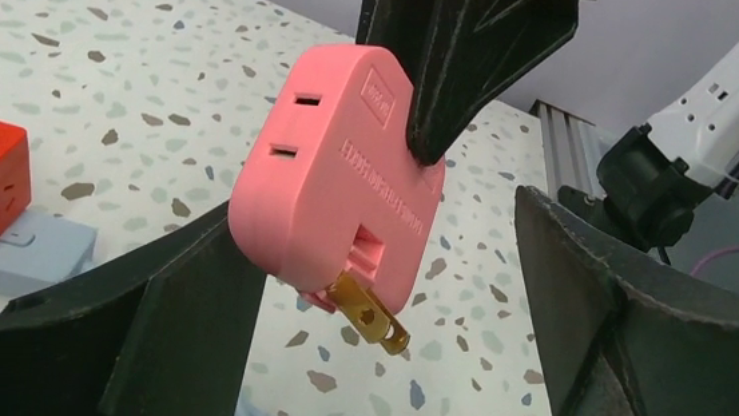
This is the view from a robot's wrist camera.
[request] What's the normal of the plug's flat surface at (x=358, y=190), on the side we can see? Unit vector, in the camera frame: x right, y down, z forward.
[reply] (0.84, 0.15, -0.52)
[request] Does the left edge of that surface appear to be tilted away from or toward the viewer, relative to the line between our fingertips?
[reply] Toward the viewer.
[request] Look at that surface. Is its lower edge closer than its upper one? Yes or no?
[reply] No.
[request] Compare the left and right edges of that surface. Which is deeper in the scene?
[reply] The right edge.
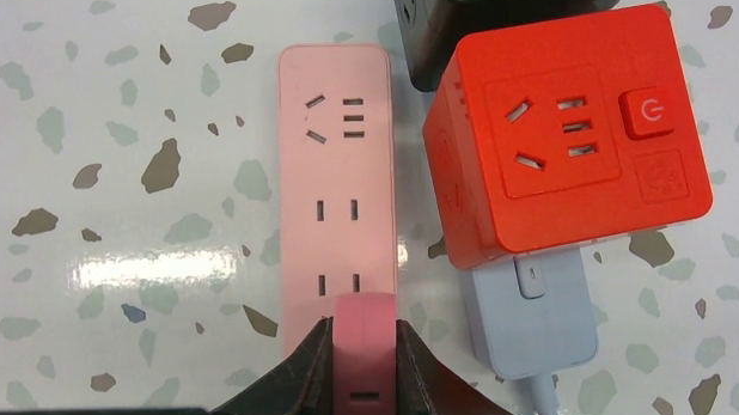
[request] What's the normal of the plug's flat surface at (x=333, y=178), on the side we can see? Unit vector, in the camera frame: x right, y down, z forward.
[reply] (0.00, -0.19, -0.98)
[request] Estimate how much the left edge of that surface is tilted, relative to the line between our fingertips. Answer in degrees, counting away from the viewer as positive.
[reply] 0
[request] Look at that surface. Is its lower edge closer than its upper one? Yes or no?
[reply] Yes.
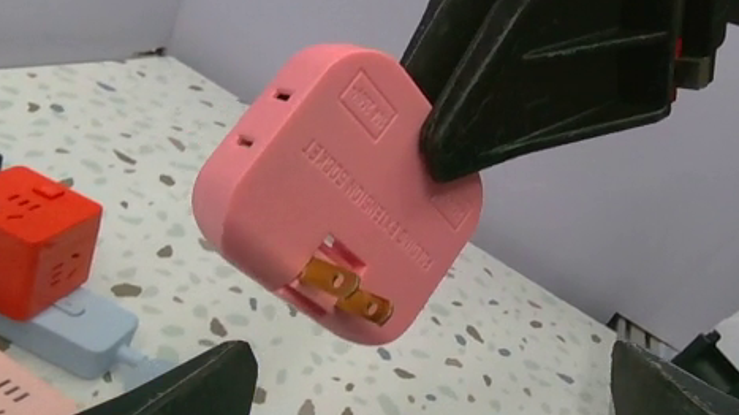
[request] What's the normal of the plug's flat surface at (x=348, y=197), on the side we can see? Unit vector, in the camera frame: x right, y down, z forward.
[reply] (0.59, 0.20, -0.79)
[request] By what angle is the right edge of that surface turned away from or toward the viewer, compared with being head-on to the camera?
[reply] Away from the viewer by 35 degrees.
